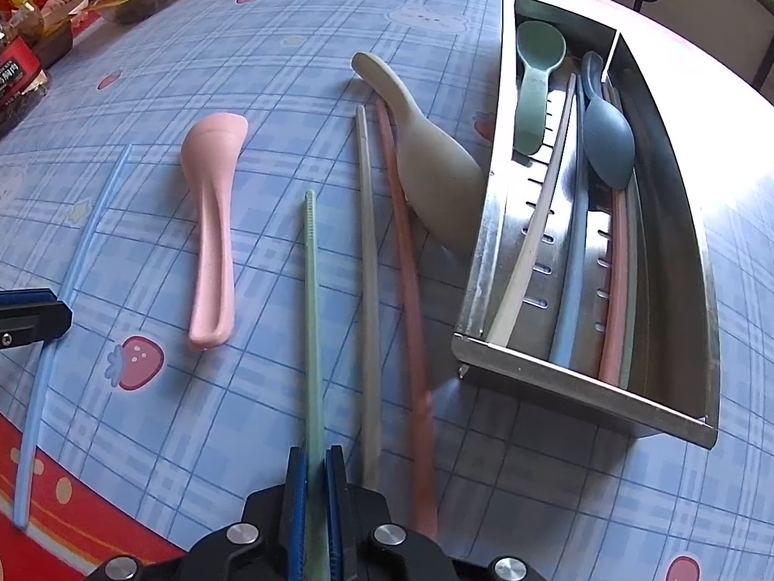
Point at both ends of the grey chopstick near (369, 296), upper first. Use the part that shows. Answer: (359, 105) and (369, 488)
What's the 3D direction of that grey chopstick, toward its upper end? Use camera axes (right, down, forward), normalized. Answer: x=-0.04, y=-0.90, z=0.44
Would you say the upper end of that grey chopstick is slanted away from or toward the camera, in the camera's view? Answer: Away from the camera.
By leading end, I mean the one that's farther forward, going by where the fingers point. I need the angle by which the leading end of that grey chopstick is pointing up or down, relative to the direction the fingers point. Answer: Up by 59 degrees.
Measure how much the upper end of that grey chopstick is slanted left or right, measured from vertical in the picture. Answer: Left by 1 degree.
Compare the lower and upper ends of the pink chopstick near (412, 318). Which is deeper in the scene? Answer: The upper end.
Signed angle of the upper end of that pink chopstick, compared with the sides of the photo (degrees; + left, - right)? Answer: 6
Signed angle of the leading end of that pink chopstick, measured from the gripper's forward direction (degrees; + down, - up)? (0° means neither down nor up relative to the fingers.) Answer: -58
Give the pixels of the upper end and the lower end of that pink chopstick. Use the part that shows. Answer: (379, 101) and (423, 538)
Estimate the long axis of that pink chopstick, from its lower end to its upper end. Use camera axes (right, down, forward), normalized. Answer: x=-0.07, y=-0.89, z=0.45
